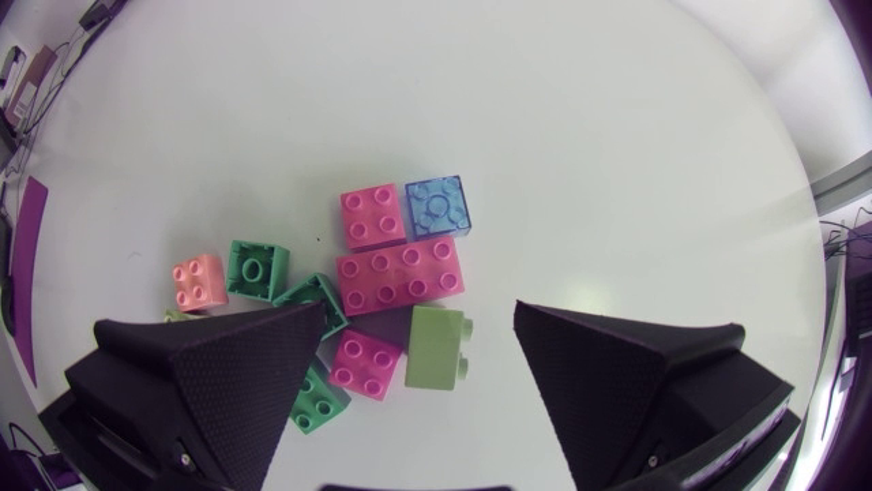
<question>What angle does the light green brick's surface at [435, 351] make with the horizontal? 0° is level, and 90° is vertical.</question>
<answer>1 deg</answer>
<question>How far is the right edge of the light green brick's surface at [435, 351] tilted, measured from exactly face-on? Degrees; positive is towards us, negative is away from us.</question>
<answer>-3</answer>
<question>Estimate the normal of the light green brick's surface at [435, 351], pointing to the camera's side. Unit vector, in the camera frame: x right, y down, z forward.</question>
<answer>[0.05, -0.17, -0.98]</answer>
